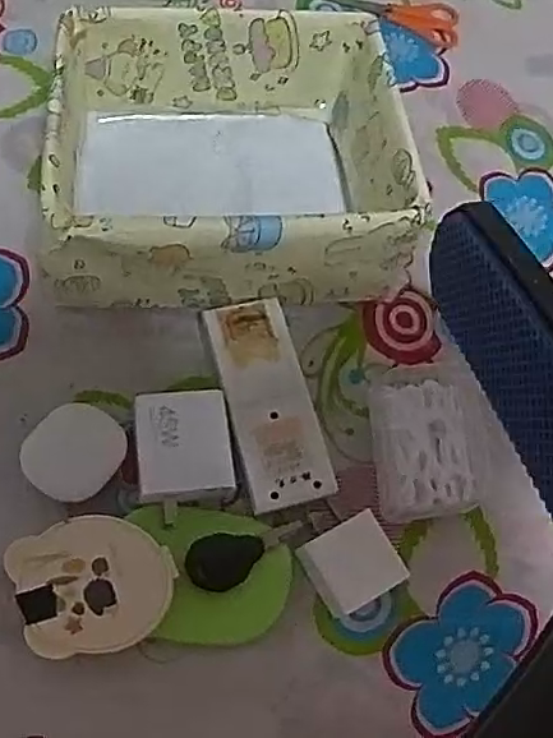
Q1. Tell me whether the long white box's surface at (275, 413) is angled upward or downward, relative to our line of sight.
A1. Up

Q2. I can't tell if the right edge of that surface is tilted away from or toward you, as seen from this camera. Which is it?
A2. Away

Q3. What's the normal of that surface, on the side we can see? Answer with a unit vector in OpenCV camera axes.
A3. (0.20, -0.35, -0.92)

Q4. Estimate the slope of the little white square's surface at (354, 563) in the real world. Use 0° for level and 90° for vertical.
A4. 2 degrees

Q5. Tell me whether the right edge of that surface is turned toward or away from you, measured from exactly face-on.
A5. Away

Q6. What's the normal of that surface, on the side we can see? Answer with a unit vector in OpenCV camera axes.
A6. (0.20, -0.39, -0.90)

